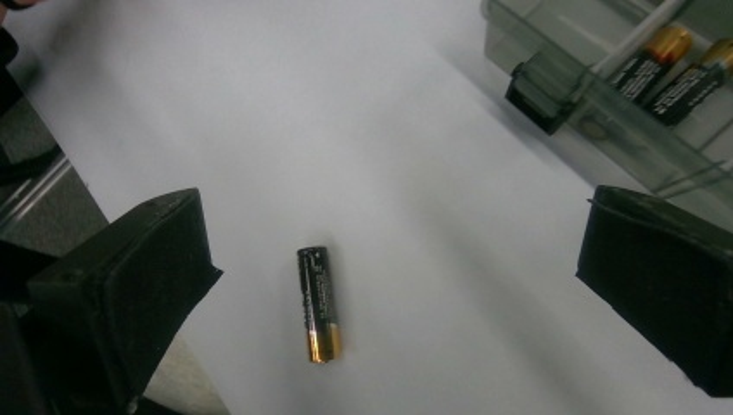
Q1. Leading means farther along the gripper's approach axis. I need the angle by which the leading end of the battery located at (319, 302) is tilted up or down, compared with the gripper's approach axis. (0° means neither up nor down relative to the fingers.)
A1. Up by 63°

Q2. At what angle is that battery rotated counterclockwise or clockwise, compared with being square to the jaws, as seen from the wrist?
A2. Counterclockwise by 11°

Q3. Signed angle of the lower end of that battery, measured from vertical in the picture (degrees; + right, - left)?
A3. 8

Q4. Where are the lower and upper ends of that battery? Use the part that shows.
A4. (327, 361) and (310, 247)

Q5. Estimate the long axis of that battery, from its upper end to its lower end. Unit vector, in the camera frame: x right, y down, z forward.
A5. x=0.17, y=0.97, z=-0.15

